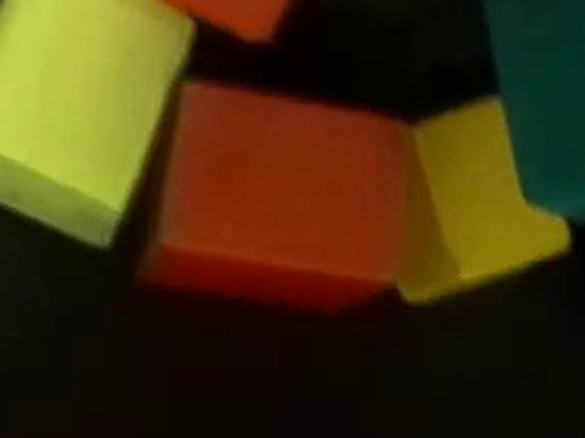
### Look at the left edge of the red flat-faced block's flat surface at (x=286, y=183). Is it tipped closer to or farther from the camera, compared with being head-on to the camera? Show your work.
Normal (right, down, forward): [0.20, -0.16, -0.97]
Result: closer

